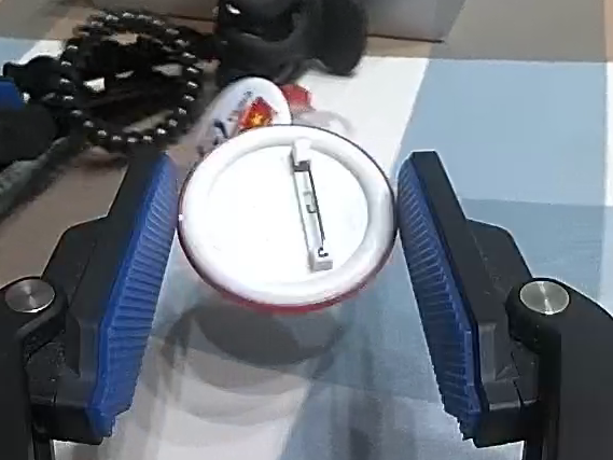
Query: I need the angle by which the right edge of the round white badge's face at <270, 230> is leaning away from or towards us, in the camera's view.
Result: 0 degrees.
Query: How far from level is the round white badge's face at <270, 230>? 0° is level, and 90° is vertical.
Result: 23 degrees.
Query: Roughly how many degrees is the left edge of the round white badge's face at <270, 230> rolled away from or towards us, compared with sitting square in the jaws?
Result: Towards by 1 degree.
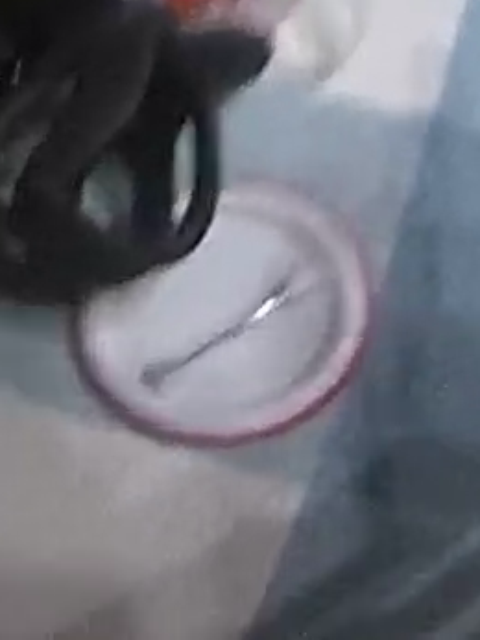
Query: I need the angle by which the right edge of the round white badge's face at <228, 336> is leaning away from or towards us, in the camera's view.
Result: Towards by 6 degrees.
